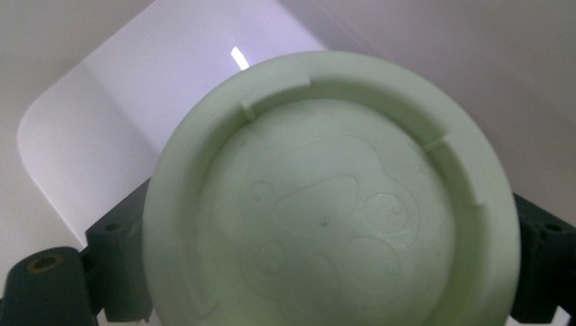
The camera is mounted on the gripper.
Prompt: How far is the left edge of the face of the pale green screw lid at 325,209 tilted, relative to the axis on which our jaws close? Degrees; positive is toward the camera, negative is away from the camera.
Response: -1

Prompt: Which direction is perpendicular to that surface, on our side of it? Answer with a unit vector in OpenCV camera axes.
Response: x=-0.02, y=-0.21, z=-0.98

